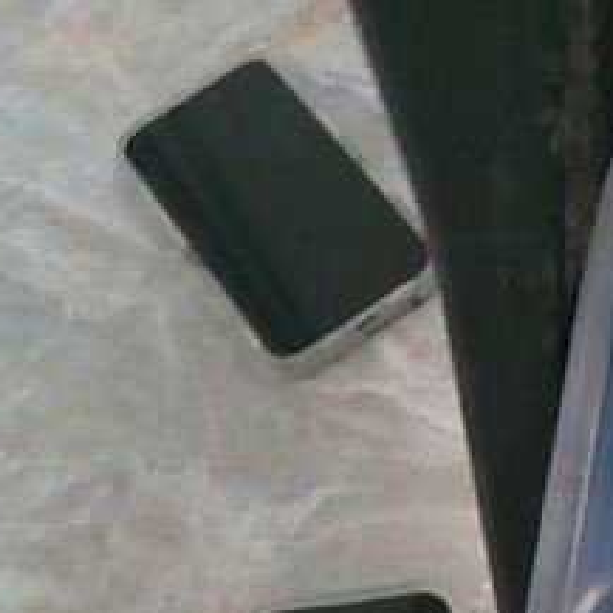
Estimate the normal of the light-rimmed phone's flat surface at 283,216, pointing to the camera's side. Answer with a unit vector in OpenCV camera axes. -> [-0.39, -0.61, -0.69]
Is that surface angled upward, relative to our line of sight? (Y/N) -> Y
